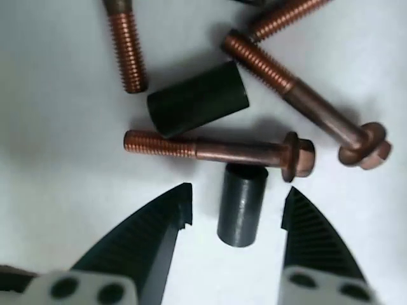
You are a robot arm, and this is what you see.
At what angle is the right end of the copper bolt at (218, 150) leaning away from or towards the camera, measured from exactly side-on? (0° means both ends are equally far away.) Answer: 1 degree towards
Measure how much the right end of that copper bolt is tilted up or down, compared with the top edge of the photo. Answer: 5 degrees down
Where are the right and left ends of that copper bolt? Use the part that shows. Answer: (315, 160) and (123, 141)
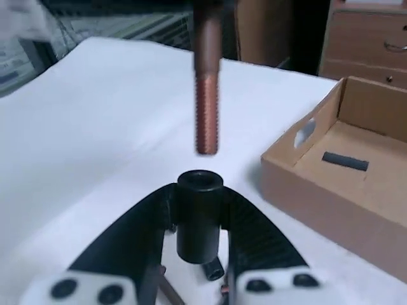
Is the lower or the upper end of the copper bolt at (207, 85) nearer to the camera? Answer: Upper
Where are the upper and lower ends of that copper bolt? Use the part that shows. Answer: (207, 6) and (207, 154)
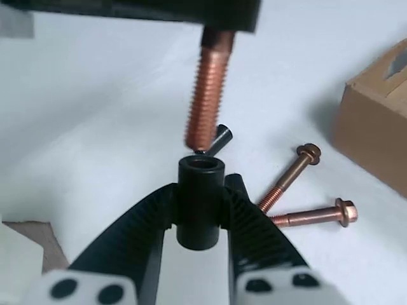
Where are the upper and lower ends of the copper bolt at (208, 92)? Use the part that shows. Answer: (219, 28) and (197, 151)
